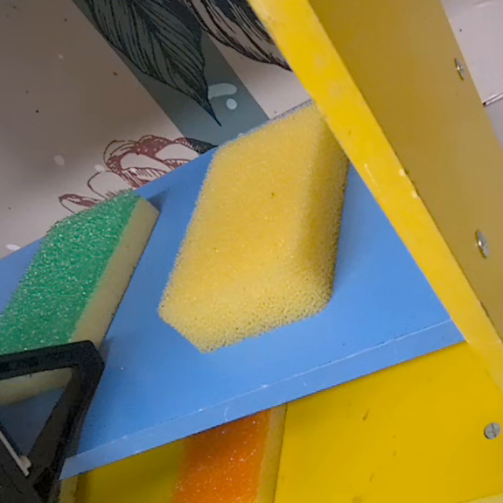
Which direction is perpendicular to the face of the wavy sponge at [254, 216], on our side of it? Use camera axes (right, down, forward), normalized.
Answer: x=-0.60, y=-0.64, z=-0.49
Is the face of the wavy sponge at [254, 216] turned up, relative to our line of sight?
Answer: yep
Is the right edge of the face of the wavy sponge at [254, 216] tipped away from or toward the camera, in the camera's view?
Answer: toward
